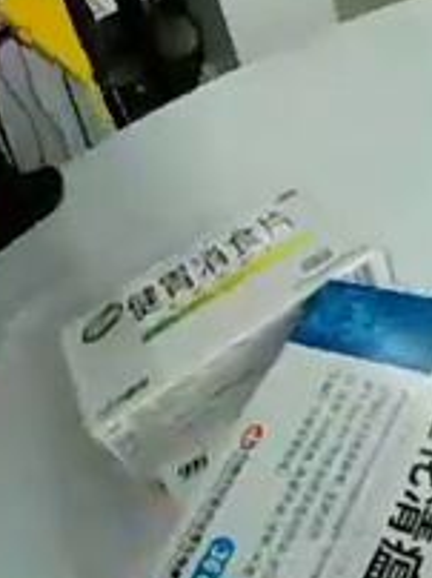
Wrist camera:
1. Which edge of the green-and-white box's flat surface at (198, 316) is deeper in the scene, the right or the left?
left
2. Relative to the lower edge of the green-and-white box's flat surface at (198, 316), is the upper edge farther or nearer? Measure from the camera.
farther
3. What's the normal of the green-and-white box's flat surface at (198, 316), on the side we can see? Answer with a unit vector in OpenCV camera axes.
(-0.38, -0.68, -0.63)
